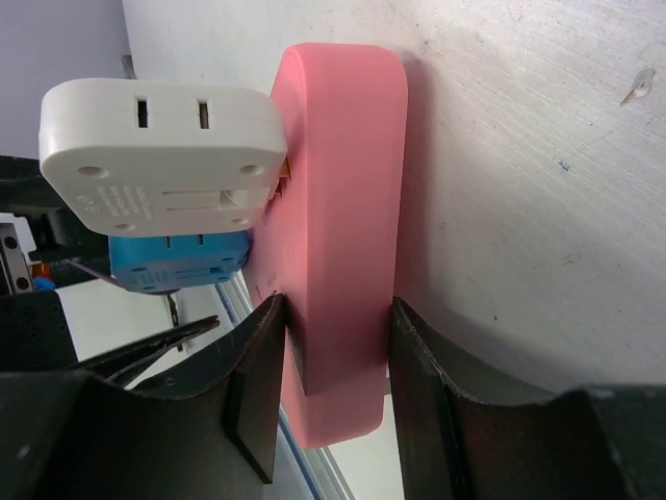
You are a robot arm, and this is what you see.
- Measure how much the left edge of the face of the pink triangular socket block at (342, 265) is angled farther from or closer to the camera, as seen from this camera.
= closer by 21°
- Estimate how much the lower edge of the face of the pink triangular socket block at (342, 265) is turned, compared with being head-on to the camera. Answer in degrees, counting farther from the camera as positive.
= 23
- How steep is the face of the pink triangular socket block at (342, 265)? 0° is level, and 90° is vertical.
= 77°
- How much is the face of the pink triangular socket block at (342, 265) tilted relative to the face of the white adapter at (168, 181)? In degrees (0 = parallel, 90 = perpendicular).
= 53°
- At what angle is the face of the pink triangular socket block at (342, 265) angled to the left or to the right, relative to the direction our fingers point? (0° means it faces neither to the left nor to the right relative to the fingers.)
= right by 22°
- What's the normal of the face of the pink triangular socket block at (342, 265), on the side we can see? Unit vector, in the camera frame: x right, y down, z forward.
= (0.31, 0.34, -0.89)
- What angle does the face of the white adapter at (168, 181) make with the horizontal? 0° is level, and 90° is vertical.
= 80°
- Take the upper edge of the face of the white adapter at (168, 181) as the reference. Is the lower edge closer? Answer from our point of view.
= no
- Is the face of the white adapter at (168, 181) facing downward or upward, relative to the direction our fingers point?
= down
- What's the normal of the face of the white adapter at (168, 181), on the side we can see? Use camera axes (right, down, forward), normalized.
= (0.20, 0.95, -0.25)
